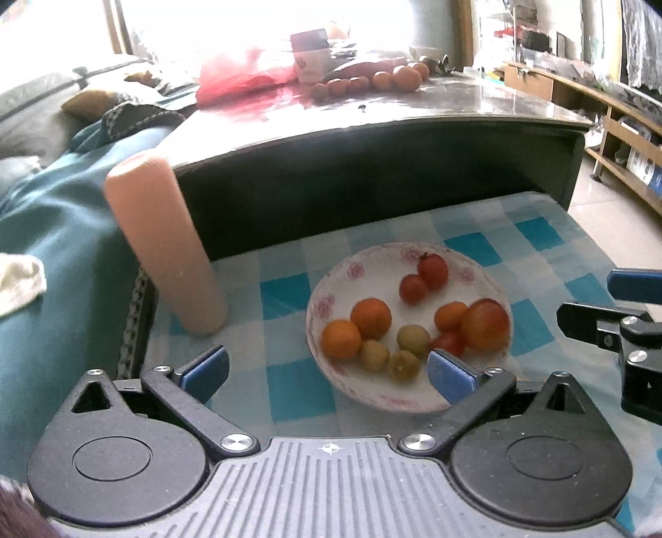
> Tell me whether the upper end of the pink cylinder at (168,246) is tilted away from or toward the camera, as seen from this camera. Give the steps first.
Ends: upper (132,156); lower (214,333)
Axis, lower to upper (right, down, forward): x=-0.08, y=-0.75, z=-0.66
Result: Toward the camera
